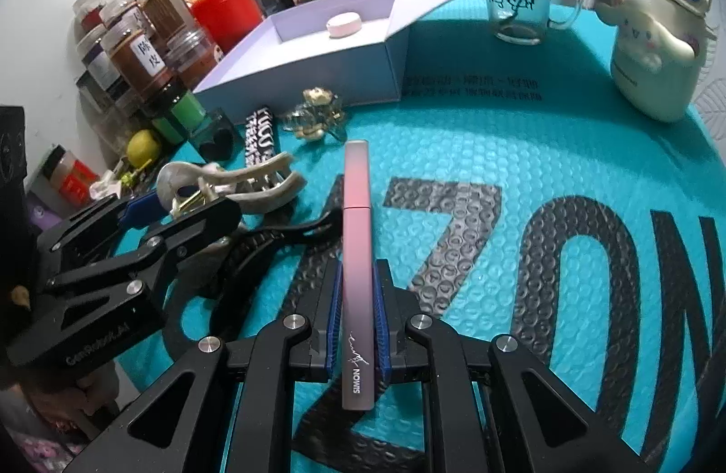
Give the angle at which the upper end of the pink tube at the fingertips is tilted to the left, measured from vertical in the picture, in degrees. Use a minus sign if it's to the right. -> 0
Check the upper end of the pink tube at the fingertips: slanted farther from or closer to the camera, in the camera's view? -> farther
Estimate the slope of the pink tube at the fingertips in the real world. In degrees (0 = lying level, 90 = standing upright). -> 3 degrees
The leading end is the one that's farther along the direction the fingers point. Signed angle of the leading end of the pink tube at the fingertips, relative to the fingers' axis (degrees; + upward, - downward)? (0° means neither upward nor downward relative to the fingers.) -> 42
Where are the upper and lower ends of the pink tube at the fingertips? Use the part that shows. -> (x=357, y=140) and (x=357, y=411)
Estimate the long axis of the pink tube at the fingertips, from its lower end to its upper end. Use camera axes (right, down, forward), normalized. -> x=-0.01, y=-0.91, z=0.42
